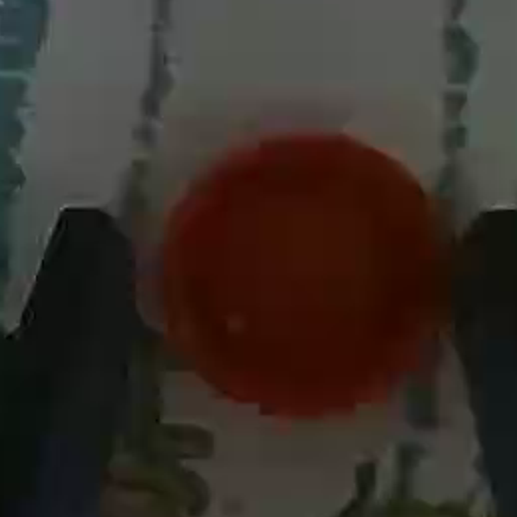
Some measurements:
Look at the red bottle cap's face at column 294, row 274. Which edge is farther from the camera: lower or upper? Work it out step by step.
Normal (right, down, forward): x=-0.03, y=0.16, z=-0.99
Result: The lower edge.
